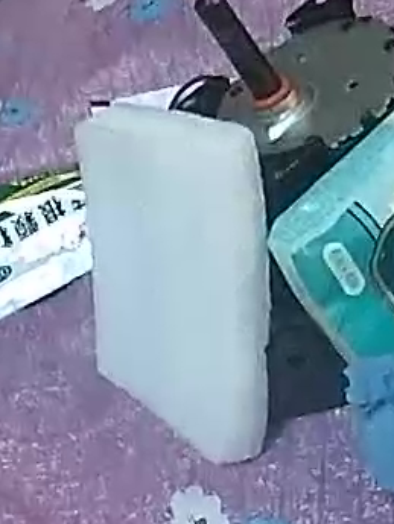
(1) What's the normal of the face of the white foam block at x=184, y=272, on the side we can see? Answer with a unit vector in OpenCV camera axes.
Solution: [-0.76, 0.21, -0.61]
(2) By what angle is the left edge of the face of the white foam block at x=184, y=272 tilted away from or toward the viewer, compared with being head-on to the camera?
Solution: 52° away from the viewer
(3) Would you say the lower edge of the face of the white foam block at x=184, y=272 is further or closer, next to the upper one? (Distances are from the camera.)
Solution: Further
